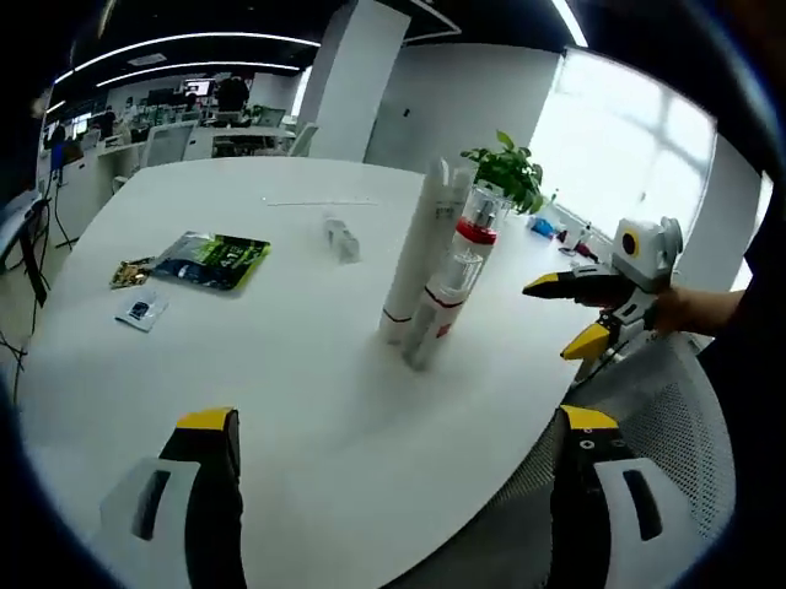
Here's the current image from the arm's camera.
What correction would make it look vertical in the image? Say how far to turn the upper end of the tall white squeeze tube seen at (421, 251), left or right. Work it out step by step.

Ends: upper (456, 161); lower (386, 341)
Result: turn it left by 21°

